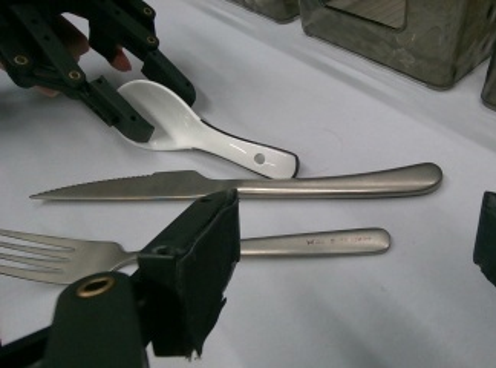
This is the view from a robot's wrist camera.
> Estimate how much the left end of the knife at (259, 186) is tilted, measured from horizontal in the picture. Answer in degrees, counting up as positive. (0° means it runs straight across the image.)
0
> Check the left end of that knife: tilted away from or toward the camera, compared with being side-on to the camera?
Away
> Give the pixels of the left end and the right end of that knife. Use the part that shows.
(31, 188) and (442, 185)
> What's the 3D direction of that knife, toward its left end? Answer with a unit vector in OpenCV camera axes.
x=-0.93, y=0.01, z=0.37
